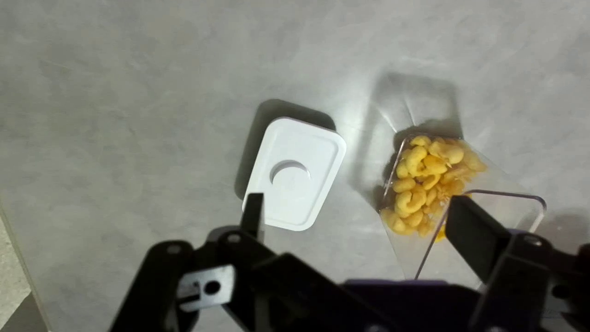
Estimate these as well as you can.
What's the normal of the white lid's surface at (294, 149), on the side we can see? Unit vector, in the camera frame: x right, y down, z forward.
(0.01, 0.51, -0.86)

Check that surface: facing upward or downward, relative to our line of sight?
down

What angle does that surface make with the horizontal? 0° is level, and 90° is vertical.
2 degrees

